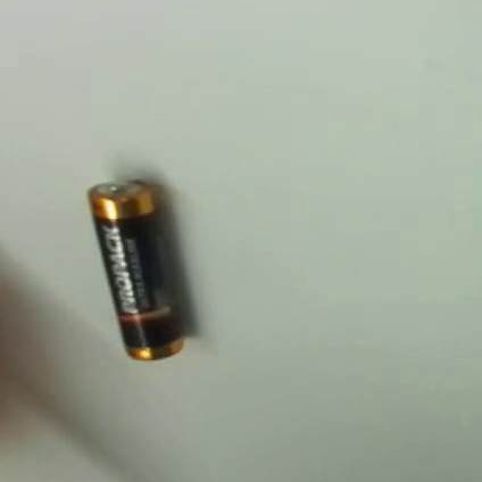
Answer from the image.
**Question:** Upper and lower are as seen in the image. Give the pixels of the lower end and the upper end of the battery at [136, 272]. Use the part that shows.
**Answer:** [155, 359] and [116, 182]

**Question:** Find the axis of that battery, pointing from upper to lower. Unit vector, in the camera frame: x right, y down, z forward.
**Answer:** [0.10, 0.94, 0.32]

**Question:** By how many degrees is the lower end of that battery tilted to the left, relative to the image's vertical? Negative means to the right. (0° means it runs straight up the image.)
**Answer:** -12

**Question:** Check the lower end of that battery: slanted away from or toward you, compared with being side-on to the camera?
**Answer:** Away.

